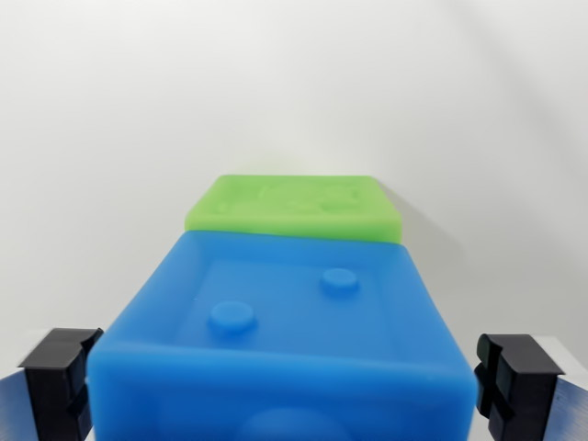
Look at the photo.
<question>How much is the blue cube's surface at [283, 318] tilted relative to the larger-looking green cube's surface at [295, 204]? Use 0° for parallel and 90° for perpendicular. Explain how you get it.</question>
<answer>Normal (right, down, forward): x=0.06, y=-0.94, z=-0.32
Other normal: x=0.00, y=-0.95, z=-0.32
Result: 3°</answer>
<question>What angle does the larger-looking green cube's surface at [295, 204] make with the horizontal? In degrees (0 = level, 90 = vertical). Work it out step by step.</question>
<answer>Normal (right, down, forward): x=0.00, y=-0.95, z=-0.32
Up: x=-0.01, y=0.27, z=-0.96
Result: 87°</answer>
